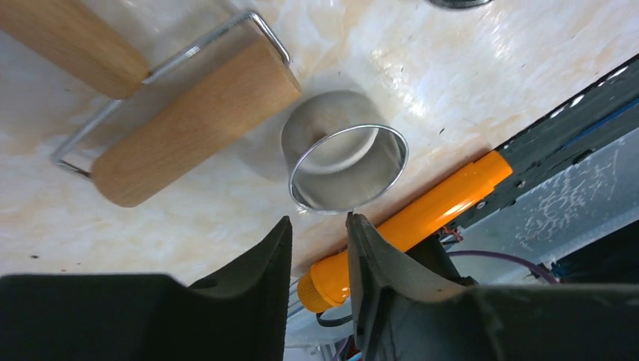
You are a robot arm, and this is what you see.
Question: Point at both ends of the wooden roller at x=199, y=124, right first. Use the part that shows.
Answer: x=284, y=63 and x=103, y=194

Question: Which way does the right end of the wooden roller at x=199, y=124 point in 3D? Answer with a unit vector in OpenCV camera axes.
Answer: (0.83, -0.52, -0.20)

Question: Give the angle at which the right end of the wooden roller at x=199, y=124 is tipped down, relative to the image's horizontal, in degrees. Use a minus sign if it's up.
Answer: -36

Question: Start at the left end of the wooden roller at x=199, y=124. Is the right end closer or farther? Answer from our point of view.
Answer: Closer.

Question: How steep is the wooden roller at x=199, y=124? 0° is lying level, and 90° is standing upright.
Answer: 1°.

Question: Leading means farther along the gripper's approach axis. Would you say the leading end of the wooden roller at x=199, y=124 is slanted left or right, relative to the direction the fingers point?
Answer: Right.

